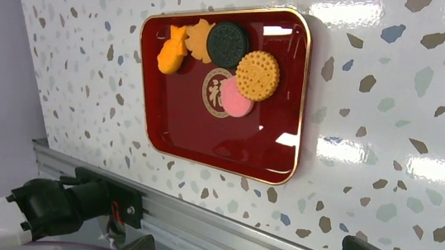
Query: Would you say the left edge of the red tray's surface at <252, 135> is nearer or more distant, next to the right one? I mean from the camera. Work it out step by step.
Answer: Normal (right, down, forward): x=-0.66, y=0.13, z=-0.74
Result: More distant.
